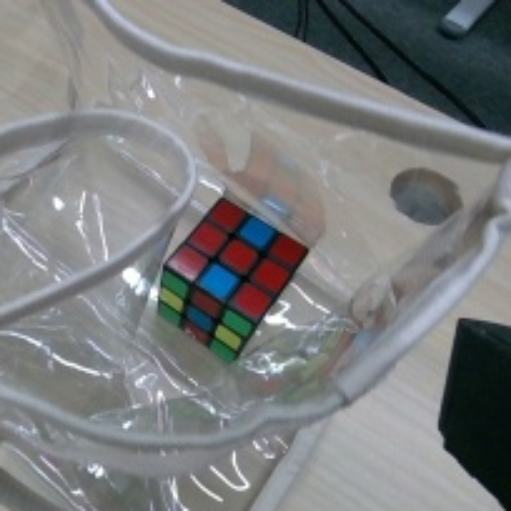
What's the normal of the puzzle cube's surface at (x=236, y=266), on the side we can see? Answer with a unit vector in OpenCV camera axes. [0.23, -0.52, -0.82]
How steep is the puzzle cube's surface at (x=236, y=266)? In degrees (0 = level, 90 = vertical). 0 degrees
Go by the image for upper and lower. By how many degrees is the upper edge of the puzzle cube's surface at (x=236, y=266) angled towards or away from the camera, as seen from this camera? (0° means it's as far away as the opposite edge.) away by 31 degrees
